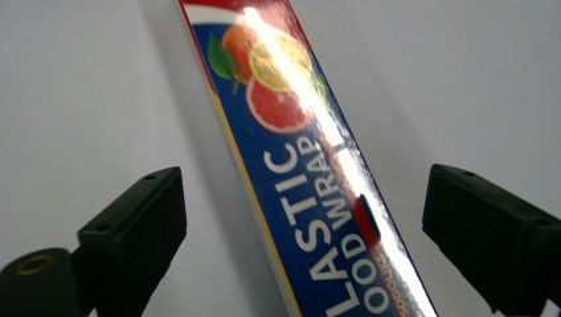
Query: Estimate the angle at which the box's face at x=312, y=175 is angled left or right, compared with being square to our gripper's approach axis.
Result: 5° right
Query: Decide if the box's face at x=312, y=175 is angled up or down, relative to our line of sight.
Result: Up
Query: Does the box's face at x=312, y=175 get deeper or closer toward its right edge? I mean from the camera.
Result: Deeper
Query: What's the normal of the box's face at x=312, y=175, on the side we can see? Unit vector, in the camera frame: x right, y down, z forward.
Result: x=0.09, y=-0.23, z=-0.97
